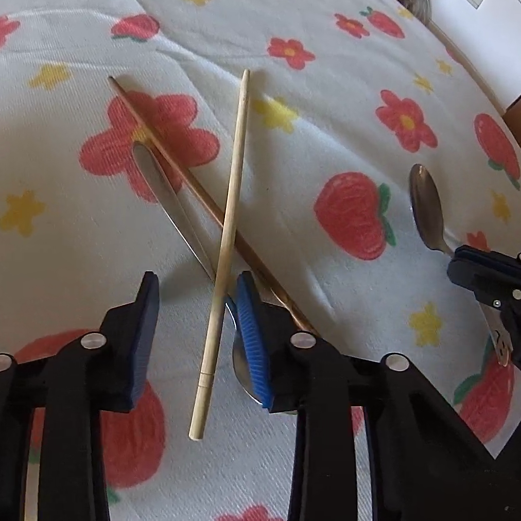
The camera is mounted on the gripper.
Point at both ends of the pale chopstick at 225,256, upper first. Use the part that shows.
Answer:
246,69 and 195,440
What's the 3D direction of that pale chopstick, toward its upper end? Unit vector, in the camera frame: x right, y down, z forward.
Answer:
x=0.09, y=-0.96, z=0.27
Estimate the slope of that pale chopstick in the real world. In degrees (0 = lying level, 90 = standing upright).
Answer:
1 degree
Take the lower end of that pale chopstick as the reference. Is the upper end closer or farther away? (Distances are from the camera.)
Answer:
farther away
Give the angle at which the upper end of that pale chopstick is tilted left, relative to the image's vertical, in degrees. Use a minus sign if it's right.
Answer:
-8
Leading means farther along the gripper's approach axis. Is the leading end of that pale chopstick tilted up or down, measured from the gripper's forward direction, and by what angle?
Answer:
up by 50 degrees
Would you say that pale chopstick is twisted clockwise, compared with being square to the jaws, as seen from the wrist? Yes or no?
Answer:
yes
